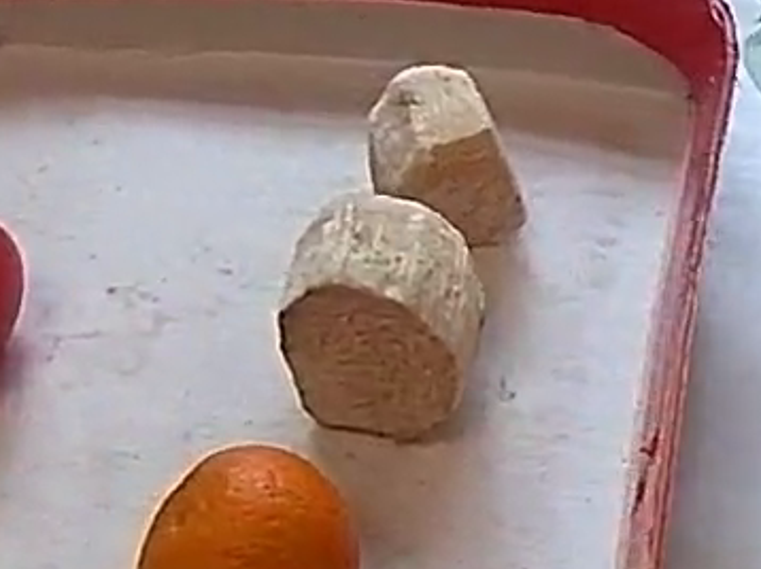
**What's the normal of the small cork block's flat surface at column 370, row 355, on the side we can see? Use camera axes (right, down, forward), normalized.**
x=-0.31, y=0.52, z=-0.79

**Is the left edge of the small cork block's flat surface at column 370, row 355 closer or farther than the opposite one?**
farther

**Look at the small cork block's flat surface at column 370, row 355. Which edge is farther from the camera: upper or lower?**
lower

